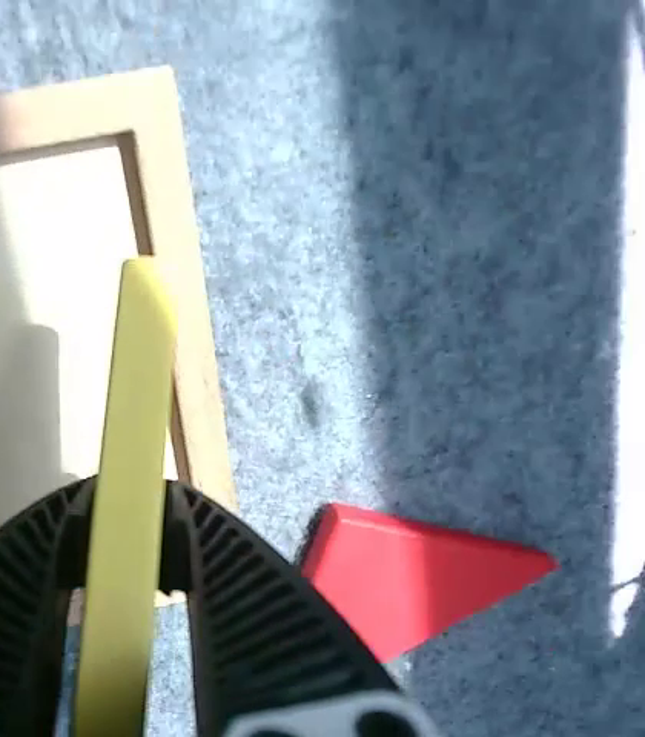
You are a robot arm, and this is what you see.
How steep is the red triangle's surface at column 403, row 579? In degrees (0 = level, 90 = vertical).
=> 1°
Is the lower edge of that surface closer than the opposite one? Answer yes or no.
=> No
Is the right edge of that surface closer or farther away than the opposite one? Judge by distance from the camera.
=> Farther away
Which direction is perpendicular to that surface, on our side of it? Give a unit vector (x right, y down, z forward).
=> x=0.35, y=0.29, z=-0.89
